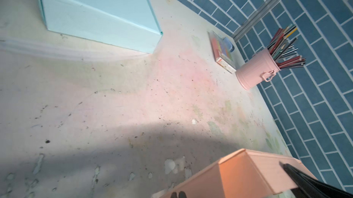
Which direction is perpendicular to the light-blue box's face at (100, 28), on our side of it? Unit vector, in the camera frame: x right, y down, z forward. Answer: x=0.38, y=0.85, z=-0.37
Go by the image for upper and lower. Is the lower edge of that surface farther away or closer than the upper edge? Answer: Farther away.
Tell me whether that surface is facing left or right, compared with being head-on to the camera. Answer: Right.
